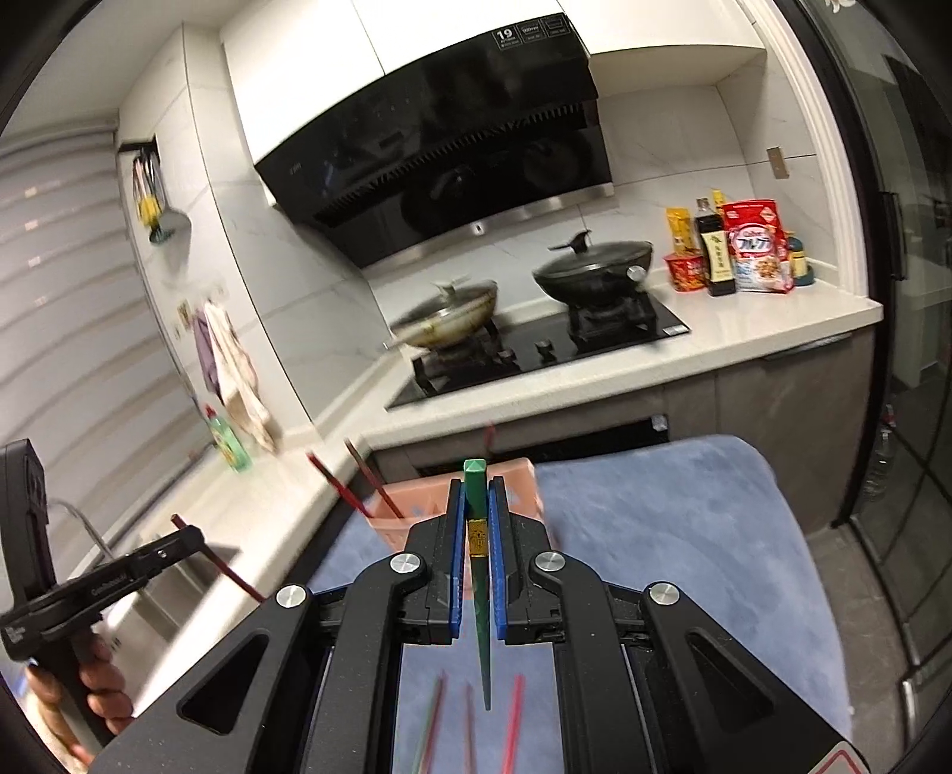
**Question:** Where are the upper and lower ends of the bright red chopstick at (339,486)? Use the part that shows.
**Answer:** (307,452) and (372,518)

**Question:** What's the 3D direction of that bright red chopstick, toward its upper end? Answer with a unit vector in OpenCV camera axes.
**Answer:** x=-0.49, y=-0.76, z=-0.42

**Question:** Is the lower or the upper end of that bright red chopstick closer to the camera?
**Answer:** the upper end

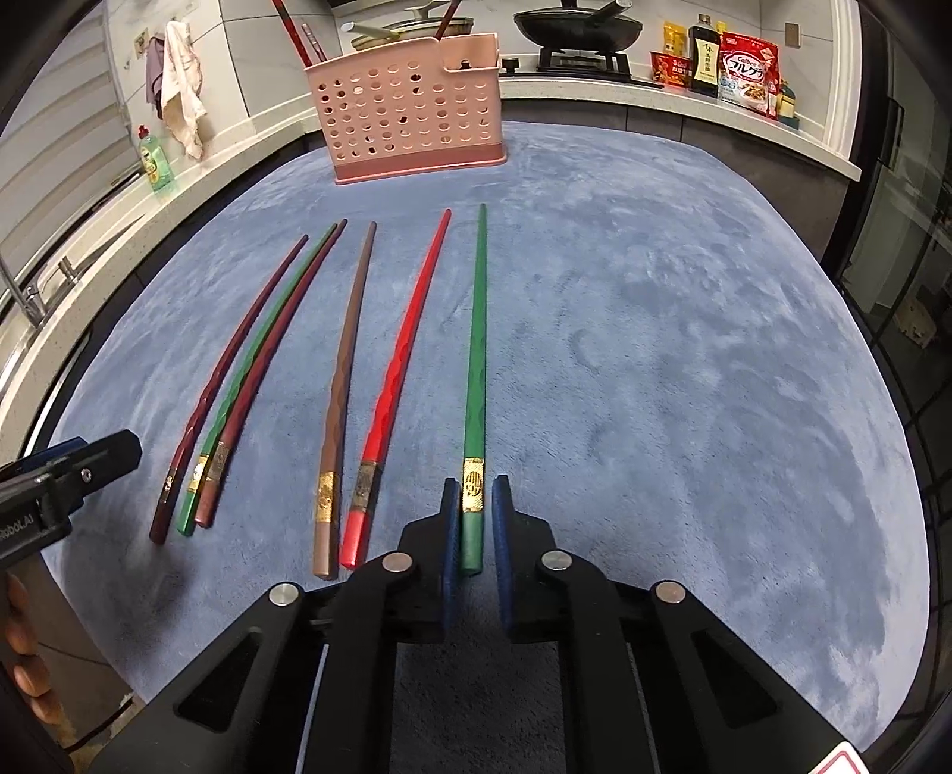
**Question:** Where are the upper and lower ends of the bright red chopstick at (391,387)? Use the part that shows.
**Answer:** (448,209) and (350,569)

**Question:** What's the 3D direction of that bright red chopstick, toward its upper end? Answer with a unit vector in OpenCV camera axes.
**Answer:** x=0.09, y=-0.79, z=0.61

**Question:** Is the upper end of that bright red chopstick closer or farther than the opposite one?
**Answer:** farther

